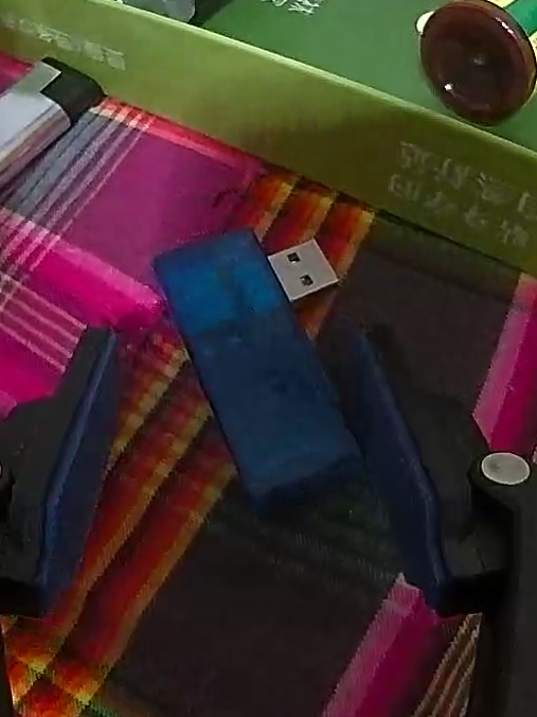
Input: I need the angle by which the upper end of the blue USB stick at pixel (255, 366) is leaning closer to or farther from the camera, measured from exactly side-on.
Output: 24 degrees farther
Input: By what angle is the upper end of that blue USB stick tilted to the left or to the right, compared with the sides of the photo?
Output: 21 degrees left
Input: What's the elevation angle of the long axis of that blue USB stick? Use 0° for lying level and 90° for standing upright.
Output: 2 degrees
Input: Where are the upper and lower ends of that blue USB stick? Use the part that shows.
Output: (205, 237) and (306, 495)
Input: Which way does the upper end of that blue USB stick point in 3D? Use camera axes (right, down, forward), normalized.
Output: (-0.34, -0.85, 0.40)
